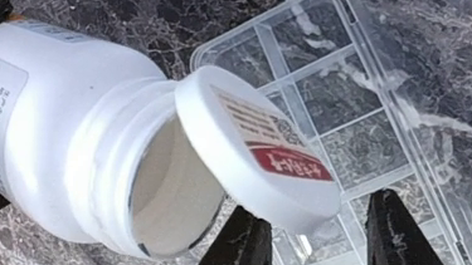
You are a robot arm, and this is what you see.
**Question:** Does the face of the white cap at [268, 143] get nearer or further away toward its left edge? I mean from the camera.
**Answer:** nearer

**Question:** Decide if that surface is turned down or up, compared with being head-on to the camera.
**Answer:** up

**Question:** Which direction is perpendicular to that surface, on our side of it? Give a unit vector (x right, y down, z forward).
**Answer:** (0.67, -0.61, -0.43)

